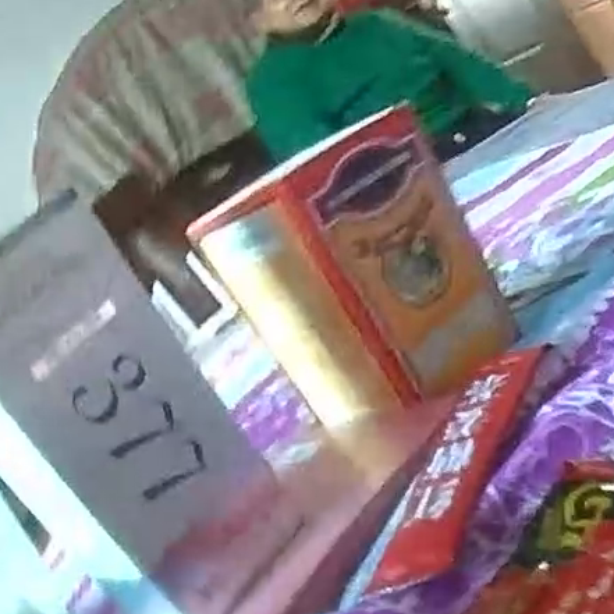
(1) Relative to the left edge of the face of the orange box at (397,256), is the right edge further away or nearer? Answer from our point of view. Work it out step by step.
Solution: Normal (right, down, forward): x=0.54, y=-0.16, z=-0.83
Result: further away
